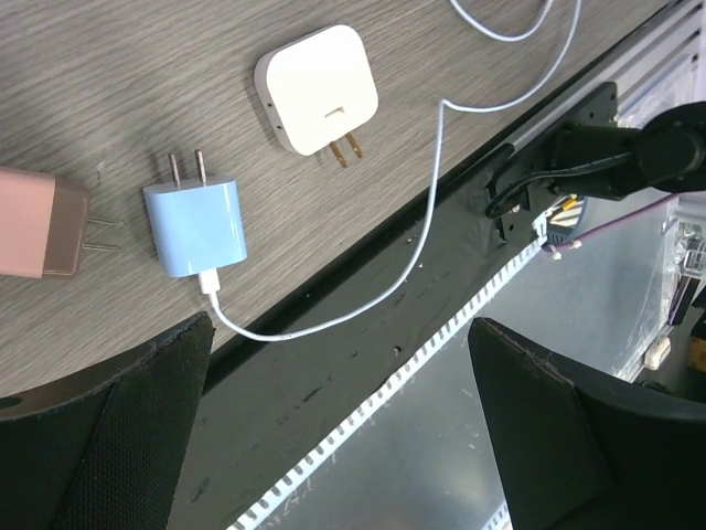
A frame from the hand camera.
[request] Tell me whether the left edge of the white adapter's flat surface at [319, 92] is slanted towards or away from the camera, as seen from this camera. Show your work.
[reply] Normal (right, down, forward): [0.58, 0.29, -0.76]
Result: towards the camera
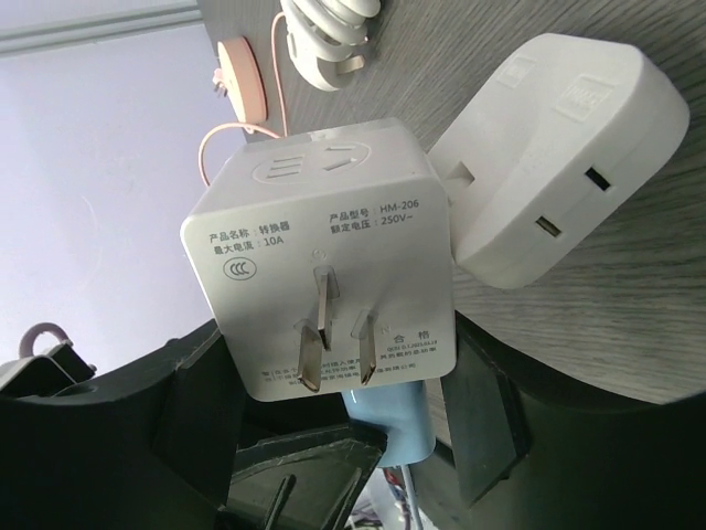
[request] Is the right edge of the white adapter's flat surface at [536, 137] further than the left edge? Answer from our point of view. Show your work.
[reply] Normal (right, down, forward): [-0.83, -0.39, -0.40]
Result: nope
